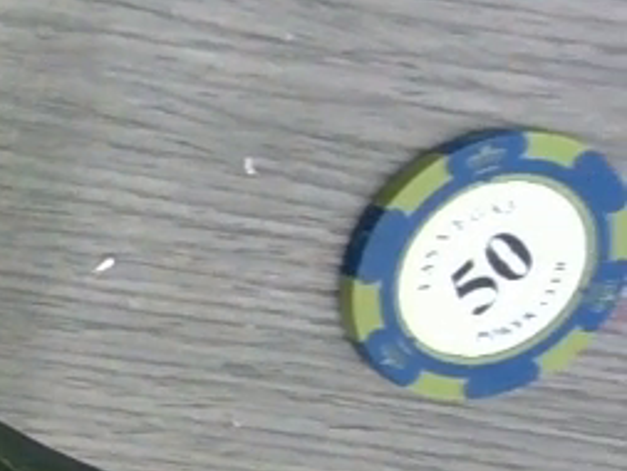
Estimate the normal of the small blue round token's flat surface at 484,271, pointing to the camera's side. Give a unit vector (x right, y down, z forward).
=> (0.58, 0.25, -0.78)
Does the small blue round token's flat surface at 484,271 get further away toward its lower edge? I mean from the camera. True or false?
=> True
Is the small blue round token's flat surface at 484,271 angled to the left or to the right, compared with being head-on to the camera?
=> Right
